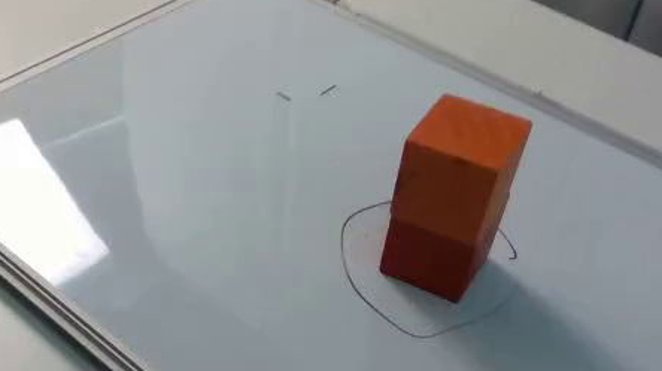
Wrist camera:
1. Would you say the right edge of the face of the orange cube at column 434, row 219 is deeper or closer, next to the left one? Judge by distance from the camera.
Closer
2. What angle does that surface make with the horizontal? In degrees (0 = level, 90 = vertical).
88°
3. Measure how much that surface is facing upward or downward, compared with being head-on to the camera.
Down by 39°
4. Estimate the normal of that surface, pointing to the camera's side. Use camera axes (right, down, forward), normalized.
x=-0.38, y=0.57, z=-0.73
